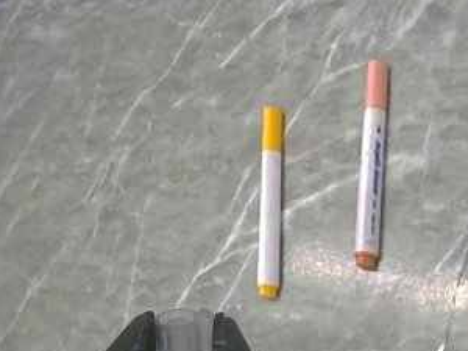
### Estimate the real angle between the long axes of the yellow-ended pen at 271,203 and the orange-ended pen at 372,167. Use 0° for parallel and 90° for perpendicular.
4°

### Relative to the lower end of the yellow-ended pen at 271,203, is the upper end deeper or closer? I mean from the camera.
deeper

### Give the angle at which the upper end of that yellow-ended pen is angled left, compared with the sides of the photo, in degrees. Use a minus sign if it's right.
-2

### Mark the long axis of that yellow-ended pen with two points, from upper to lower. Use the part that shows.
274,106 and 267,298

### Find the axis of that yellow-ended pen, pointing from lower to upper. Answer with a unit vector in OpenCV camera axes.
(0.04, -0.93, 0.36)

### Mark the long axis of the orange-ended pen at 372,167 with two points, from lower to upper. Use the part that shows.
366,269 and 378,61

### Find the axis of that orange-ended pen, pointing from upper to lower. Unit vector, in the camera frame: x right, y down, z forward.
(-0.10, 0.94, -0.32)

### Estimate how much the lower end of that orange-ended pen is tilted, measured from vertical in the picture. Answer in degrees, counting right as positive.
-3

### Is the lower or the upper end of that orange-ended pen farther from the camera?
the upper end

